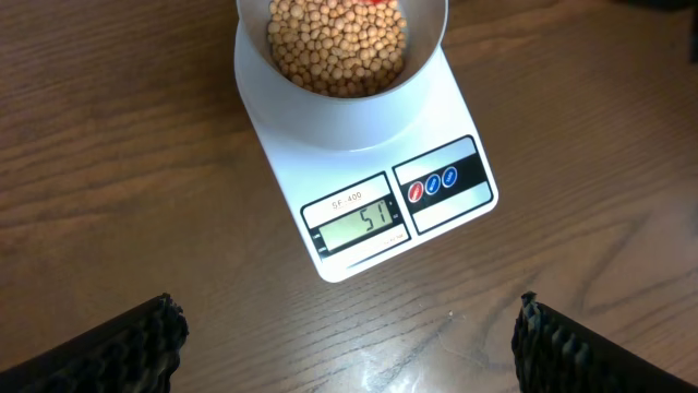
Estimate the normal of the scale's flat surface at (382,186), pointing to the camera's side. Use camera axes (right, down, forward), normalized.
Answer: [0.16, 0.04, -0.99]
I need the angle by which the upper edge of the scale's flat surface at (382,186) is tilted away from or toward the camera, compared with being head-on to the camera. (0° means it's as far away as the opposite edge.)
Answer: 1° toward the camera
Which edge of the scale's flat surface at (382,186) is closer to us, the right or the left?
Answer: the left edge
